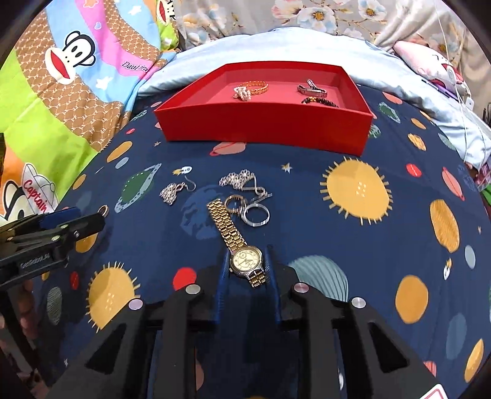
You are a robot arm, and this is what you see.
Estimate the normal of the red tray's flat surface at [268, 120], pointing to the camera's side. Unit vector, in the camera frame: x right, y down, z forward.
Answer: (-0.29, 0.79, -0.54)
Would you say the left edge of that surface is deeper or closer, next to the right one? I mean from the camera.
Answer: deeper
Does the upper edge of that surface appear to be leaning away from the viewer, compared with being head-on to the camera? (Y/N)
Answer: N
